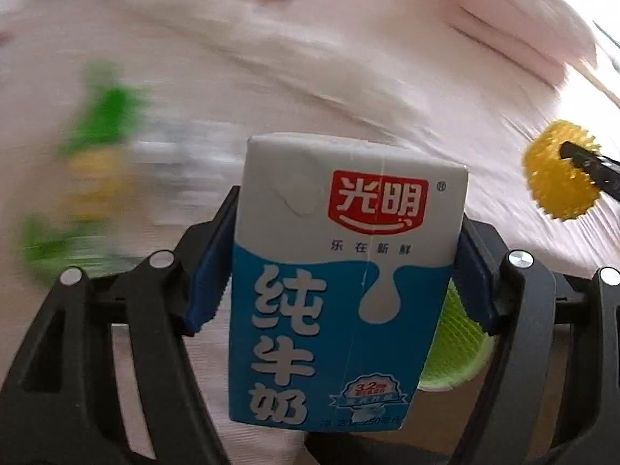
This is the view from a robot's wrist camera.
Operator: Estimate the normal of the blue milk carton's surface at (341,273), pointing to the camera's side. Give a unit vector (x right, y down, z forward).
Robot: x=0.03, y=0.21, z=-0.98
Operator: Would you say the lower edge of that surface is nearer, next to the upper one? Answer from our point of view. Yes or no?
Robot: No.
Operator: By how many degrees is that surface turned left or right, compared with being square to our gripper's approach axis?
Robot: Right by 7°.
